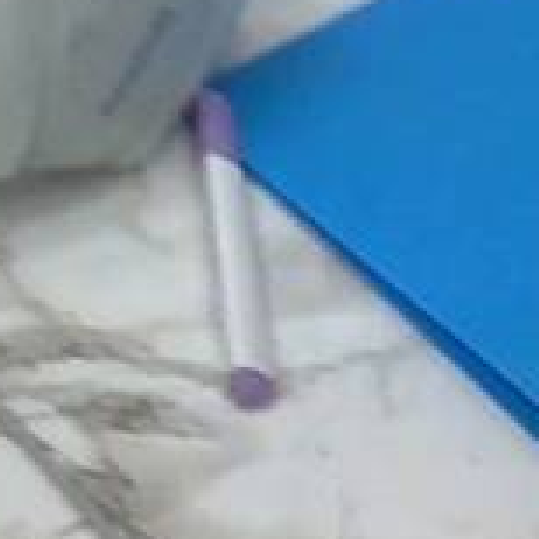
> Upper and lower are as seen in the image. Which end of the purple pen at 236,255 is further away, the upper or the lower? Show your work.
Ends: upper 213,92; lower 257,408
Axis, lower to upper (right, down, forward): (-0.06, -0.69, 0.72)
Result: upper
